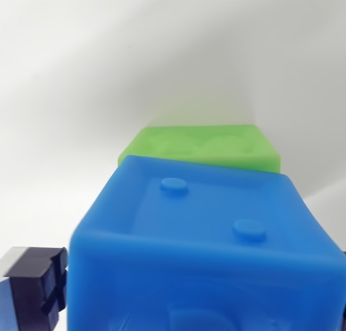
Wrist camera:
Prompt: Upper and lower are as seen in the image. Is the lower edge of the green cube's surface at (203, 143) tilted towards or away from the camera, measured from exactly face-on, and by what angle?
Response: 76° towards

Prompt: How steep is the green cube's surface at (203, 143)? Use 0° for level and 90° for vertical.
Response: 89°

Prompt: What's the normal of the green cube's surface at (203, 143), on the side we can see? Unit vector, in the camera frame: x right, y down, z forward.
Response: x=-0.05, y=-0.95, z=-0.31

